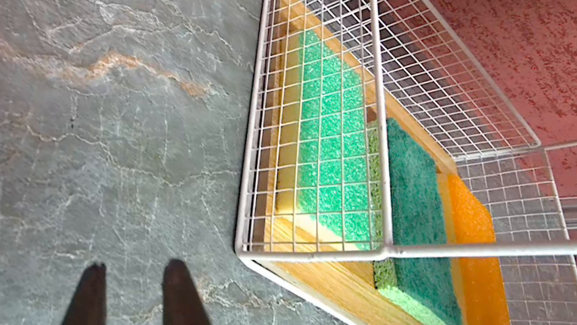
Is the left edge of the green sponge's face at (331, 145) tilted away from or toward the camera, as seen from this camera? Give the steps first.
Normal (right, down, forward): [0.81, -0.19, -0.55]
Result: Toward.
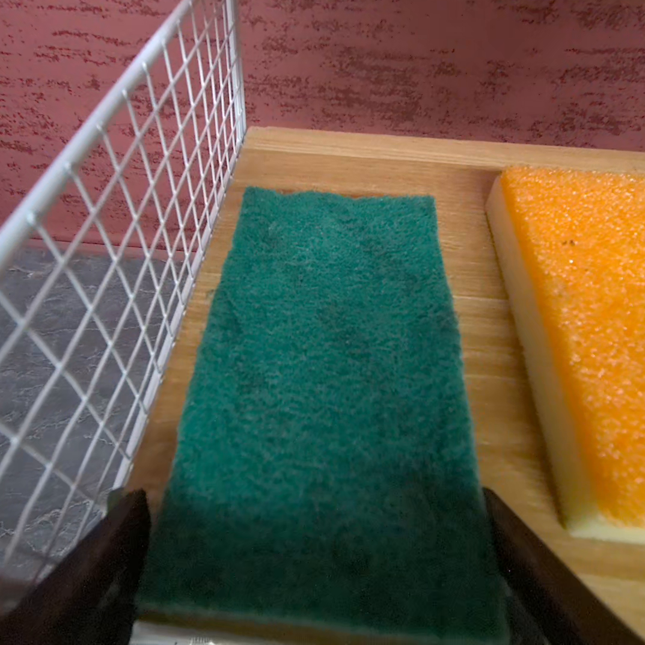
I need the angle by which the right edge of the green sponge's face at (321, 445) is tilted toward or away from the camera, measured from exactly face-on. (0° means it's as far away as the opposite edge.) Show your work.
Normal (right, down, forward): [0.04, -0.56, -0.83]
Result: 2 degrees away.
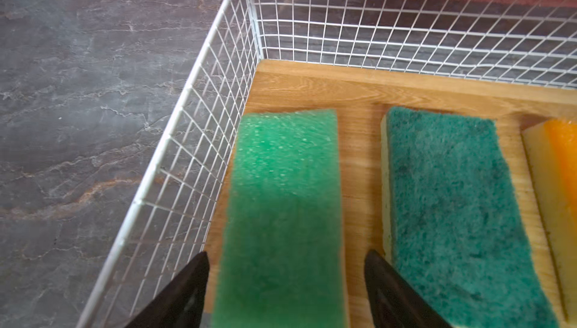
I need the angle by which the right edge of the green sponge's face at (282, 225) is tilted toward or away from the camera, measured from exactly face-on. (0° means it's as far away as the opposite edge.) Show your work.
Normal (right, down, forward): [-0.04, -0.34, -0.94]
Result: 4 degrees toward.
